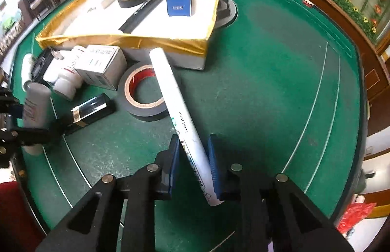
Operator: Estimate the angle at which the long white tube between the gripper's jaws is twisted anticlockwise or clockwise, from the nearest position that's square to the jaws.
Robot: 25° anticlockwise
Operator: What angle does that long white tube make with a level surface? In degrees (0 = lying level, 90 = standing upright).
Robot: 6°
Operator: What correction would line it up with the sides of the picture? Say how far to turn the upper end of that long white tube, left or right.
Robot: Turn it 22° right
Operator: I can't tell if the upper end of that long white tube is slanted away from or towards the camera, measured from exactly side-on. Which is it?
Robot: Away from the camera
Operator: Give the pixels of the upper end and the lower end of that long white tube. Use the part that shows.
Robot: (155,48) and (217,204)
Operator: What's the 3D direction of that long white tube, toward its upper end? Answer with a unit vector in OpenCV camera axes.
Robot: [-0.37, -0.92, 0.10]
